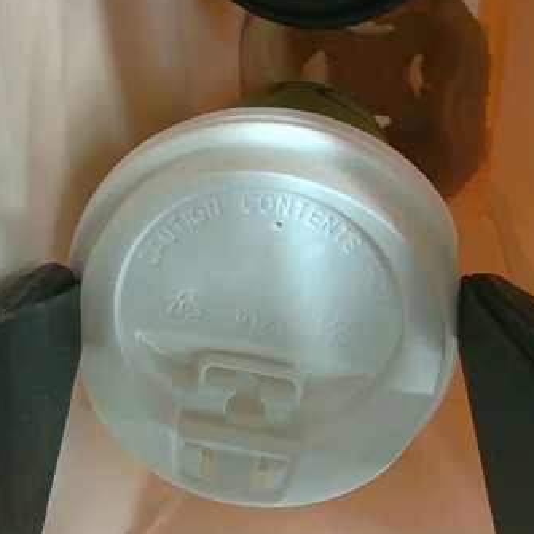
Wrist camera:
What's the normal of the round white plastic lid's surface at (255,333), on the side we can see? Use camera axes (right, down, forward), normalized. x=-0.07, y=0.36, z=-0.93
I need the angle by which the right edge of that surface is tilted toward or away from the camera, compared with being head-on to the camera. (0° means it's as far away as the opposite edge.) toward by 5°
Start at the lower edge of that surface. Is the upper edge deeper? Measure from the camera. no
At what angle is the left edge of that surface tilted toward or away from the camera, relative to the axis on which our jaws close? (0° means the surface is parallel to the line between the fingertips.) away by 3°
